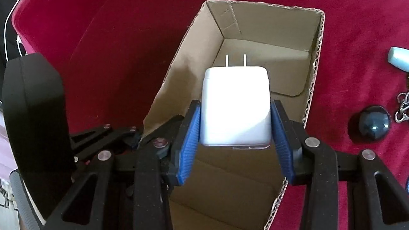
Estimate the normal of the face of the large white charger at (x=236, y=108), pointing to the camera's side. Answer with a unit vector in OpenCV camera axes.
[-0.21, -0.15, -0.97]
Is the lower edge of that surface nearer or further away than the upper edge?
nearer
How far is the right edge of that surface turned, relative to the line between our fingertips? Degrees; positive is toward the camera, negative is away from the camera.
3
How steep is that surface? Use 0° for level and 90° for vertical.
11°
